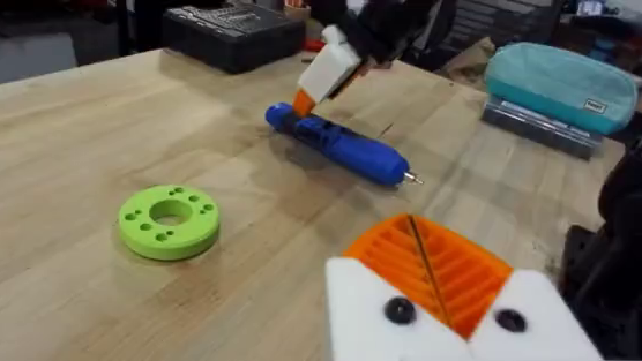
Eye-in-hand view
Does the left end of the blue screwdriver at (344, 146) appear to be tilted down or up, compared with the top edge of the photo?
Up.
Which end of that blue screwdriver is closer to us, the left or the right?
Right.
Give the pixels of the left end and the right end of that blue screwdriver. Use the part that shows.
(266, 111) and (422, 182)
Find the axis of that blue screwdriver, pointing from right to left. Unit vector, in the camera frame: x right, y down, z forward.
[-0.83, -0.41, 0.38]
